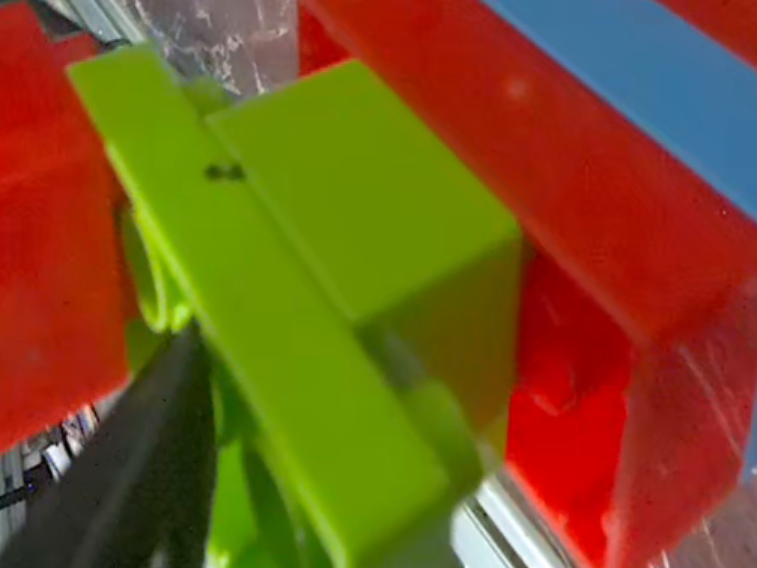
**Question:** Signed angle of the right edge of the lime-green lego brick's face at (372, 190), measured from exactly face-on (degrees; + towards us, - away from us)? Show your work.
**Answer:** Normal (right, down, forward): [-0.01, -0.69, -0.73]
Result: 1

